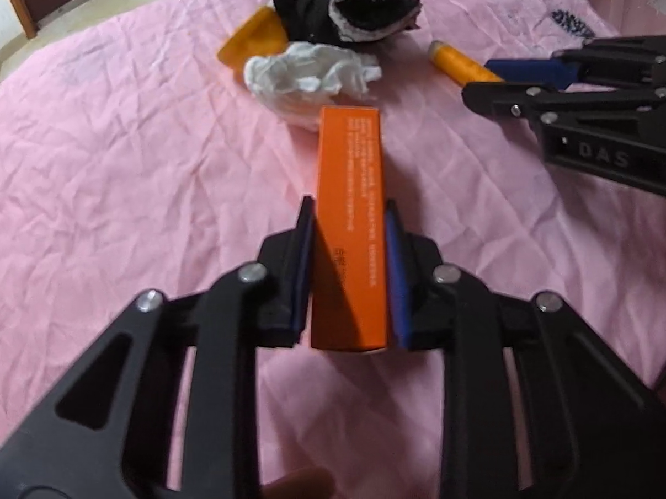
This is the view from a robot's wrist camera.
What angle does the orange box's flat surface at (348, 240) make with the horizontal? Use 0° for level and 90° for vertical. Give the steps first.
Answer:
Normal (right, down, forward): [0.00, -0.29, -0.96]
Up: [0.01, -0.31, -0.95]
Result: 1 degree
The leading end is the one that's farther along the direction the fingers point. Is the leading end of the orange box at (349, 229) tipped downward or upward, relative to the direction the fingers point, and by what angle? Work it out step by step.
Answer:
Ends: upper (350, 106); lower (348, 351)
Axis, lower to upper (right, down, forward): [0.03, -0.96, 0.29]
Fingers: [0.03, -0.58, 0.81]
Result: 38 degrees up
